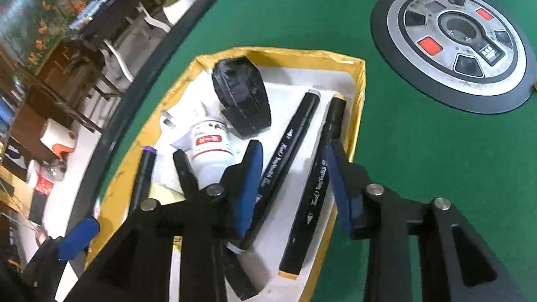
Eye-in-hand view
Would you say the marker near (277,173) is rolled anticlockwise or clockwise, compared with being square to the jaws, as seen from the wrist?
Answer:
Clockwise
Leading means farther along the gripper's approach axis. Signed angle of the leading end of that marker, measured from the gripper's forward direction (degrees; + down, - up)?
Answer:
-42
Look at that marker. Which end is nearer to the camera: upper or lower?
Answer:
Lower
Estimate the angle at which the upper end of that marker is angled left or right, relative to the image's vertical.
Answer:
Right by 23 degrees
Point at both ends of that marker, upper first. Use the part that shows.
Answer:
(311,88) and (241,255)
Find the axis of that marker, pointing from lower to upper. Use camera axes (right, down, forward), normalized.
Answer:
x=0.39, y=-0.89, z=0.23
